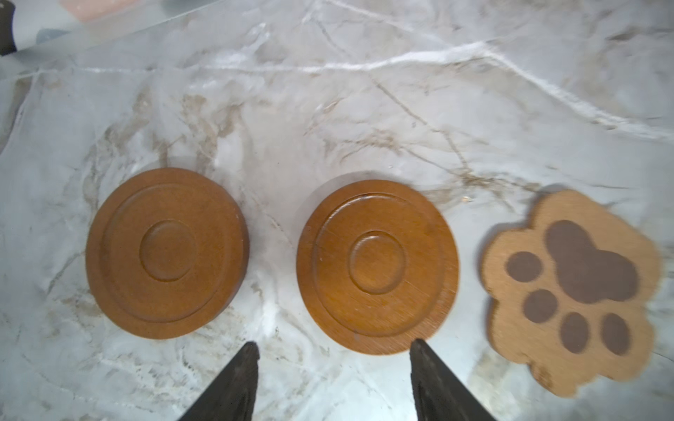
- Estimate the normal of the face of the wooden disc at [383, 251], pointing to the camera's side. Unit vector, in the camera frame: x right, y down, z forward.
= (0.00, -0.08, -1.00)
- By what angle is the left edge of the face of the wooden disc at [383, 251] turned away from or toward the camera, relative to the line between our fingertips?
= 1 deg away from the camera.
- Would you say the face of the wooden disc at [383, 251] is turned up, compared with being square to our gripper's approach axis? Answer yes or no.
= Yes.
